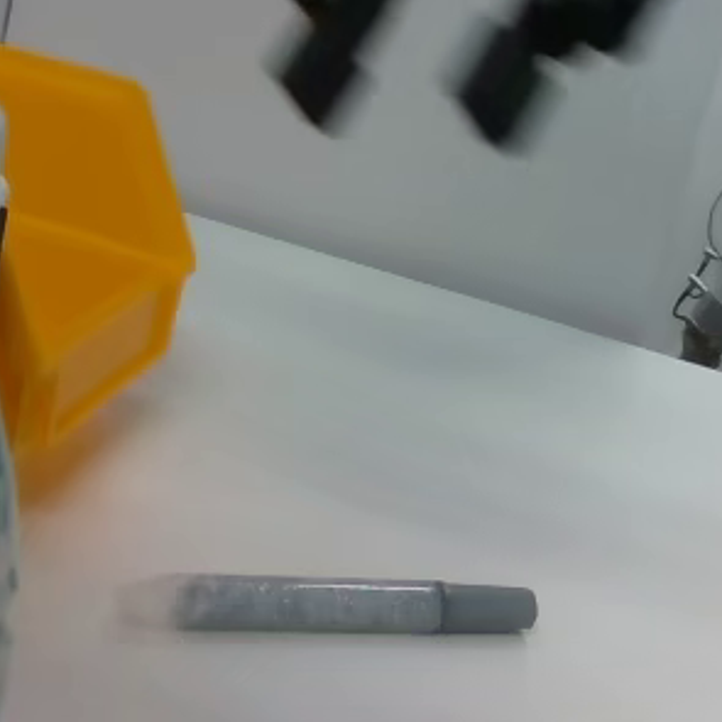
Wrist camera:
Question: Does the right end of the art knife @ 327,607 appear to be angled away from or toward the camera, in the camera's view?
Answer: Away from the camera

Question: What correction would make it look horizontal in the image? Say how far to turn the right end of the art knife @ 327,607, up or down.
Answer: Turn it 1° up

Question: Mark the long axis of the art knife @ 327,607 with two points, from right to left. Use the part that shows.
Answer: 537,612 and 120,602

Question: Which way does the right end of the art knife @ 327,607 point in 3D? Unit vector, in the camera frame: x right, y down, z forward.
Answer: [0.92, 0.07, 0.39]

